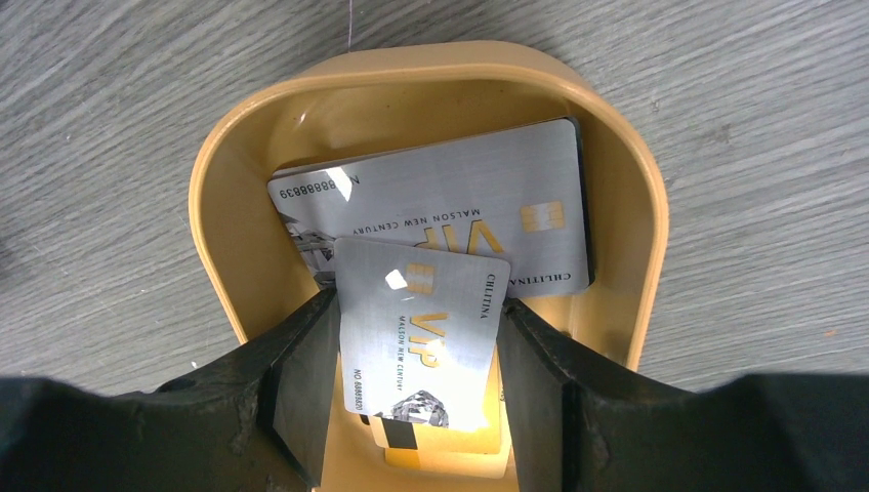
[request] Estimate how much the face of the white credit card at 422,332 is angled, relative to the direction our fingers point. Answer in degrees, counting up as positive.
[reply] 24
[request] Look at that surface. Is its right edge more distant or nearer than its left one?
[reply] Nearer
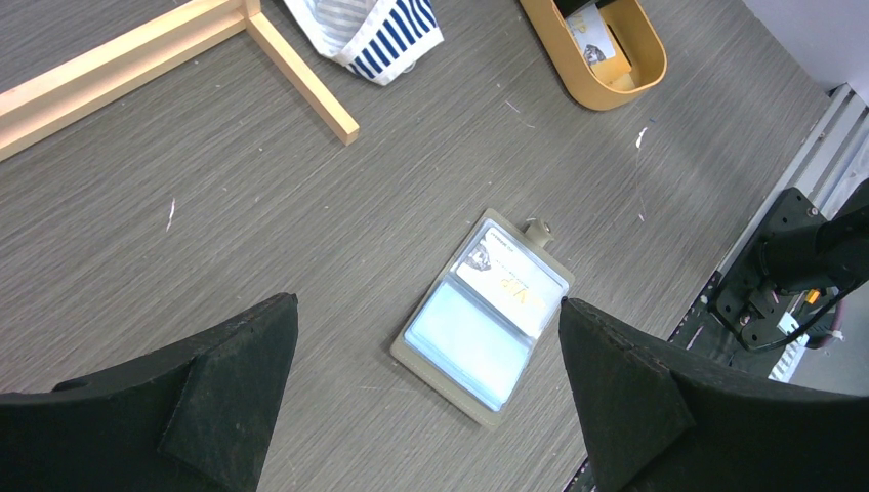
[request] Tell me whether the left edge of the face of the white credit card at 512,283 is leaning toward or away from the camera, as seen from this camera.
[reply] Toward the camera
